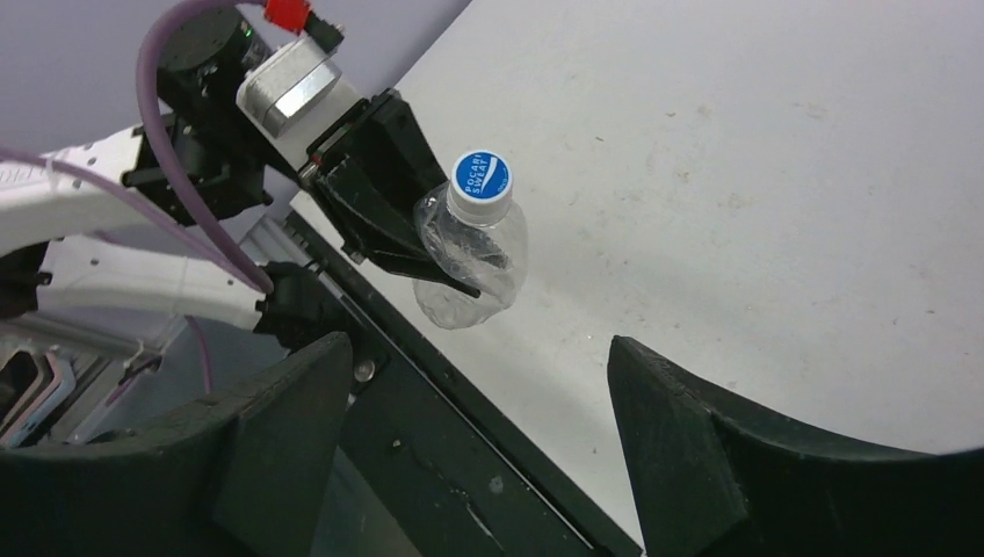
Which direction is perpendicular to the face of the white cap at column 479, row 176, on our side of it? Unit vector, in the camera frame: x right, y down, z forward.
[0.09, -0.27, -0.96]
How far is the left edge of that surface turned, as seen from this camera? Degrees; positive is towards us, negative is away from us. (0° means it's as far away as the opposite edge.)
4
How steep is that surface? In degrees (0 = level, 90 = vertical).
27°
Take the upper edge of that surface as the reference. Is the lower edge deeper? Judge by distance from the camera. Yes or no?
No
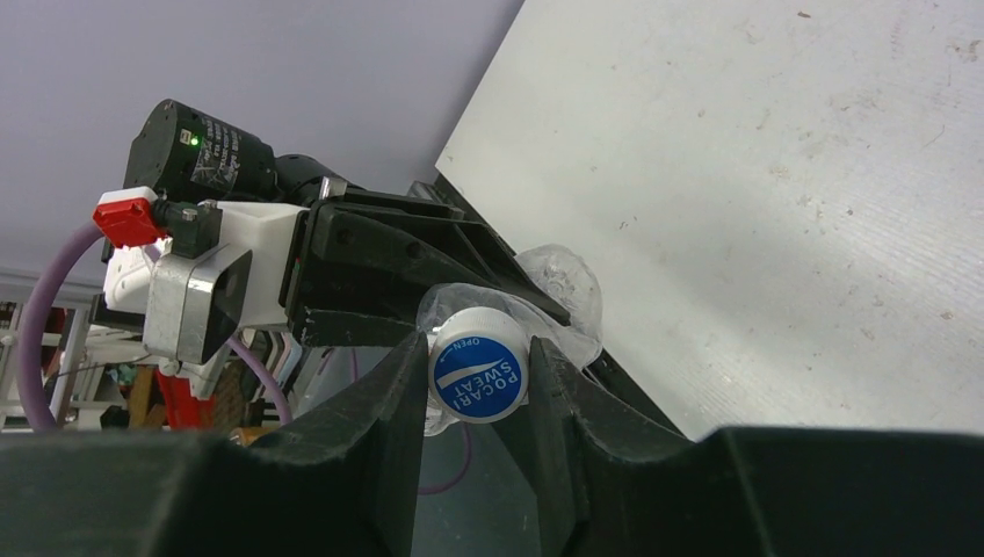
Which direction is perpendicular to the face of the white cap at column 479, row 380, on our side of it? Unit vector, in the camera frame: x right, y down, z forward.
[-0.03, 0.34, -0.94]
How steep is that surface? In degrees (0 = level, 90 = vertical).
53°
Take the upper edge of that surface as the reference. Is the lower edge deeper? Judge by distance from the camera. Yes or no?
Yes
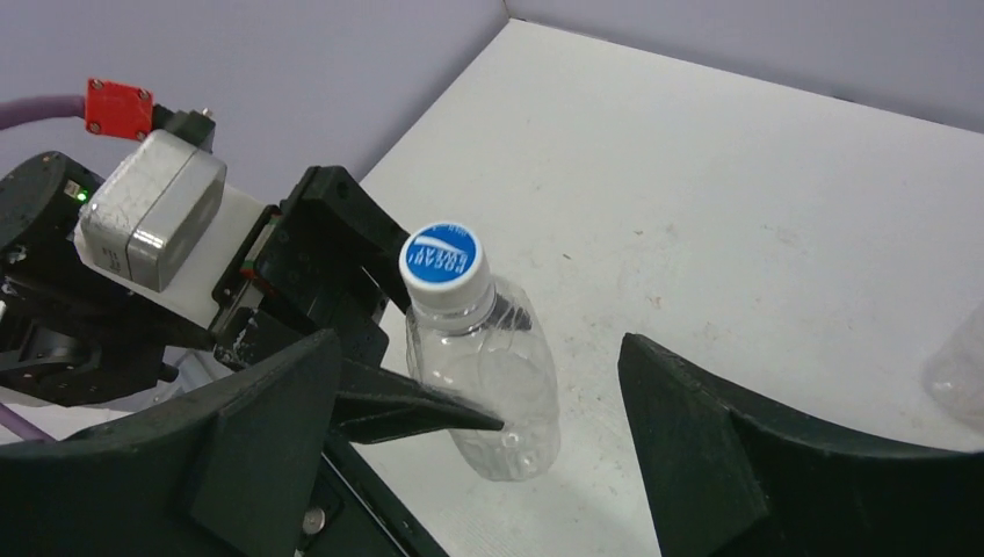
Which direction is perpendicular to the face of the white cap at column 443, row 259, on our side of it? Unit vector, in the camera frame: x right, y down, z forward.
[-0.06, -0.46, -0.89]
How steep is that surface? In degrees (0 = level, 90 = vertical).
15°
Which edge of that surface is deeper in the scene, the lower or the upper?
The upper edge
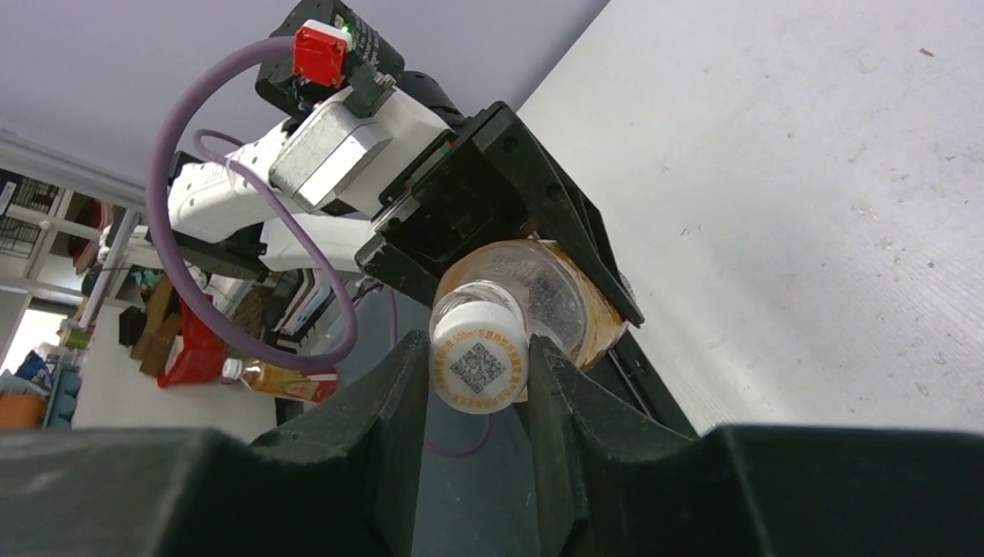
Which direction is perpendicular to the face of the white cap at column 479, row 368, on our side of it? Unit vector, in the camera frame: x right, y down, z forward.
[0.02, 0.22, -0.97]
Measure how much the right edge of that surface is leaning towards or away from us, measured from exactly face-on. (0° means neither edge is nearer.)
0°
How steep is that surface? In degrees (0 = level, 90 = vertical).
55°
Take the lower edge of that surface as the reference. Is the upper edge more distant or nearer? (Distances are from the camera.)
Nearer
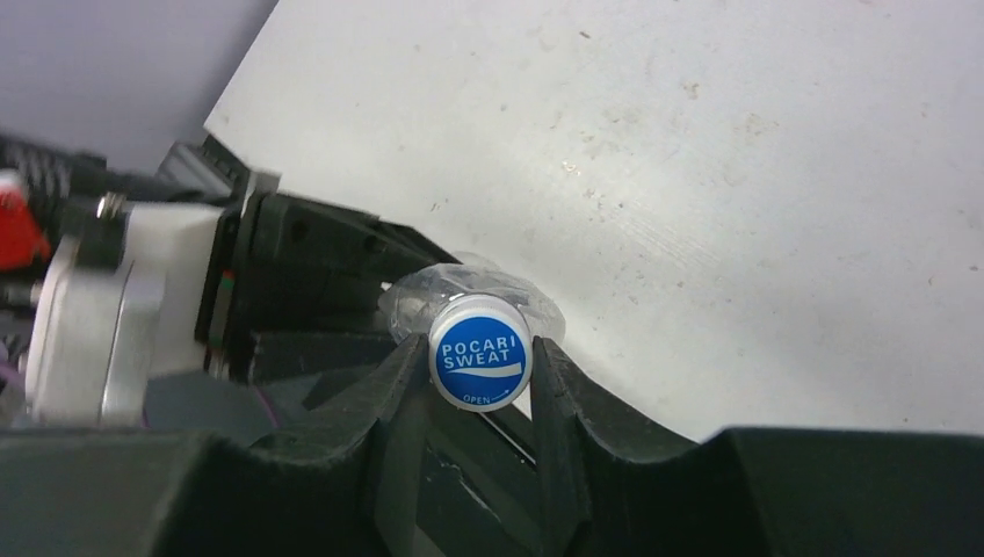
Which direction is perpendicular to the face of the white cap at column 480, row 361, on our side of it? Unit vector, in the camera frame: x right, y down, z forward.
[0.00, 0.06, -1.00]
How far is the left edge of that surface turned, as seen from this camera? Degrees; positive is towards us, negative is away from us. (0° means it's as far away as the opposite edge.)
-1
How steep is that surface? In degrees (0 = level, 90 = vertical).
20°
